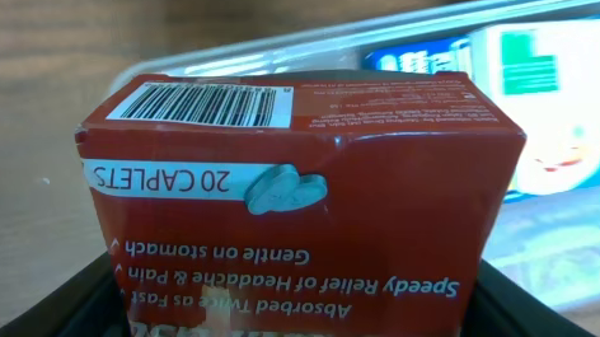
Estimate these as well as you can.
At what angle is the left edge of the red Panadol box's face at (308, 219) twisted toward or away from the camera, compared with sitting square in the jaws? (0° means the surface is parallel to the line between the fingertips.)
1° away from the camera
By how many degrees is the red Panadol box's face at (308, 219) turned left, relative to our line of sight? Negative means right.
-4
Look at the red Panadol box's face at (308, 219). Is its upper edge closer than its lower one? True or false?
true
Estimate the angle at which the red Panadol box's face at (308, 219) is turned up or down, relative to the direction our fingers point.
7° up
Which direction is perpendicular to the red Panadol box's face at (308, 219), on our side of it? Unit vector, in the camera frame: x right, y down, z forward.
[0.04, 0.46, -0.89]
